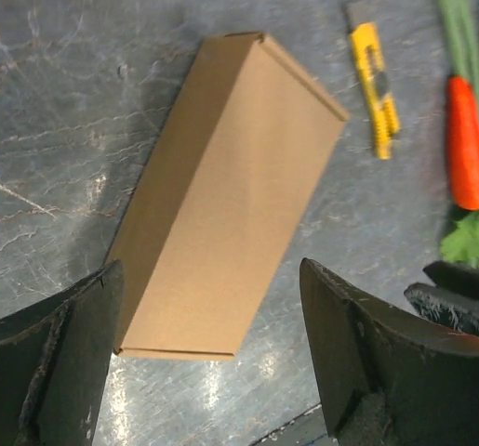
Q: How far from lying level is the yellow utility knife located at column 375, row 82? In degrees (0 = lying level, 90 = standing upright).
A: 0 degrees
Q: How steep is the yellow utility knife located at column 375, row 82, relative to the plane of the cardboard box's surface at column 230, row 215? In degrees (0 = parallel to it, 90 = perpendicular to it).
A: 1 degree
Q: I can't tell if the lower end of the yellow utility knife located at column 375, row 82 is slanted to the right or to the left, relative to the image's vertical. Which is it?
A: right
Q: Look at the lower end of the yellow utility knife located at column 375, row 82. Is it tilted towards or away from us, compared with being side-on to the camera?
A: away
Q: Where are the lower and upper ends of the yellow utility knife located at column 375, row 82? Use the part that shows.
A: column 394, row 157 and column 355, row 1
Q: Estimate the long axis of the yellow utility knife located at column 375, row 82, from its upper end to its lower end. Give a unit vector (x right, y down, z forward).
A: x=0.44, y=0.64, z=0.63
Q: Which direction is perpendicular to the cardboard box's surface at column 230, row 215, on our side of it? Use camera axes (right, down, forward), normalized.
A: x=0.60, y=0.32, z=-0.73
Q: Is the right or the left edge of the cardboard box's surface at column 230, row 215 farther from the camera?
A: right
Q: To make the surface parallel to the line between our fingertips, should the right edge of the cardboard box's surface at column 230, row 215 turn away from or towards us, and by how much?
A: turn it 34 degrees towards us
